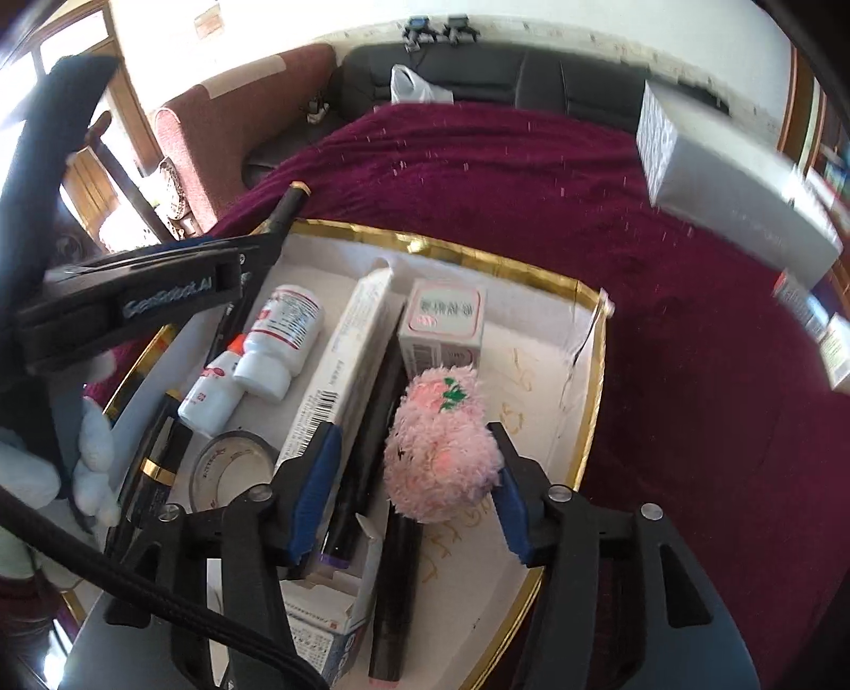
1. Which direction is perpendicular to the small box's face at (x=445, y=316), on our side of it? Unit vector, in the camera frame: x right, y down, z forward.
x=-0.05, y=-0.57, z=-0.82
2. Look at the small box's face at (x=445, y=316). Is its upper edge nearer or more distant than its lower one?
More distant.
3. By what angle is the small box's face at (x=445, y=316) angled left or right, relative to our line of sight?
0°.
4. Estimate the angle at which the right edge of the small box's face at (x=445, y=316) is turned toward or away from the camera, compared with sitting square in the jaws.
6° toward.
